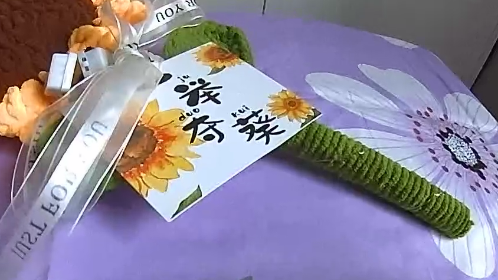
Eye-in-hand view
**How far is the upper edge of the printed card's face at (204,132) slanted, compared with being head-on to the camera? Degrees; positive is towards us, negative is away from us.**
-44

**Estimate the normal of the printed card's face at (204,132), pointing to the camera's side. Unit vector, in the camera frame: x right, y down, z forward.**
(0.19, -0.67, -0.71)

